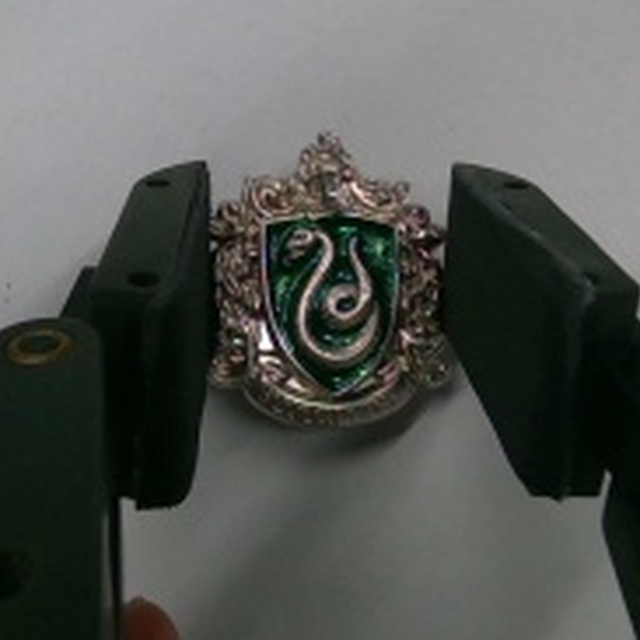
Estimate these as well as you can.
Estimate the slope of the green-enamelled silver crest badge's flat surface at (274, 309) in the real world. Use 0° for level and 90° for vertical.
8 deg
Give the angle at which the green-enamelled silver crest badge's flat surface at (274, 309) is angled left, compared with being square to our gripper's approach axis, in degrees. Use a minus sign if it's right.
2
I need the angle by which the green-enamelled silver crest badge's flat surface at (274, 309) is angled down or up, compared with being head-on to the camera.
up by 9 deg
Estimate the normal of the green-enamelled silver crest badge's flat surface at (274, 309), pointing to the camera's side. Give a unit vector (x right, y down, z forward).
x=0.03, y=-0.15, z=-0.99
